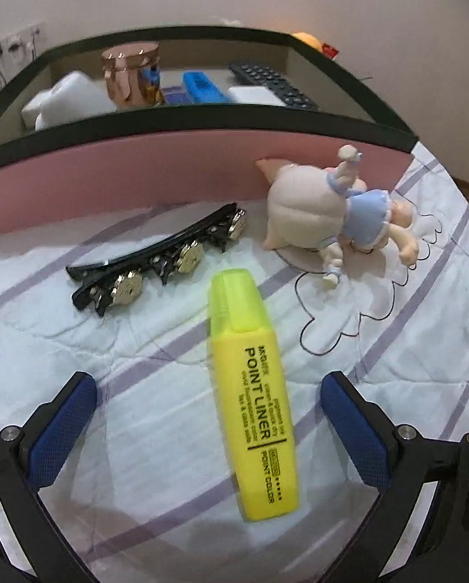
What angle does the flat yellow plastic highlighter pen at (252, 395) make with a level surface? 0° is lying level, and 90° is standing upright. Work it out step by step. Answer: Ends: upper (227, 269); lower (272, 519)
Axis, lower to upper (right, down, forward): [-0.19, -0.90, 0.39]
Up: [0.13, -0.42, -0.90]
Result: 0°
